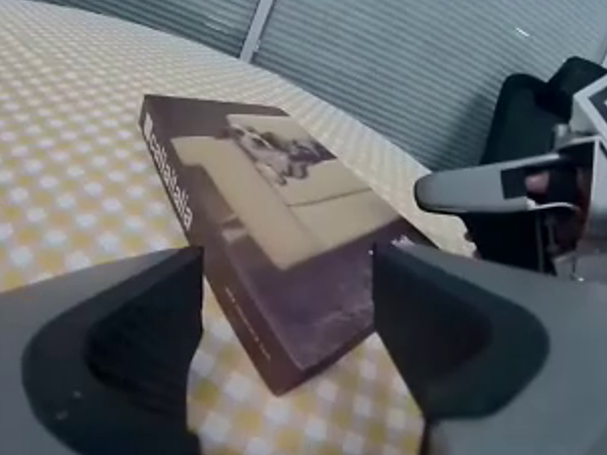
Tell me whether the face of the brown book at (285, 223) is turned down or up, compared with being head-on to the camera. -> up
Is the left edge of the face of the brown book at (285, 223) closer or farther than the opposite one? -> closer
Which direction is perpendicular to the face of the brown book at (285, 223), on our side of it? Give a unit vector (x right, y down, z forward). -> (0.39, -0.67, -0.63)
